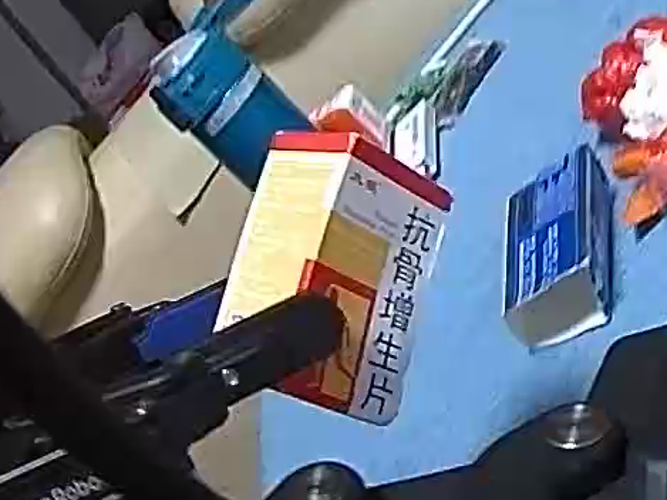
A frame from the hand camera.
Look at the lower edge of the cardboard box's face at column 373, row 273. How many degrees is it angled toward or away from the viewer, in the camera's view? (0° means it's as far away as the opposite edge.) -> 7 deg away
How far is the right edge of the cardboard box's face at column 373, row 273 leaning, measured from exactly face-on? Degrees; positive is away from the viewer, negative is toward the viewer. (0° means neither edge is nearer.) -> 39
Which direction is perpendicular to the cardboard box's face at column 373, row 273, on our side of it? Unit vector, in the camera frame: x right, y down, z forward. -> x=0.58, y=0.09, z=-0.81
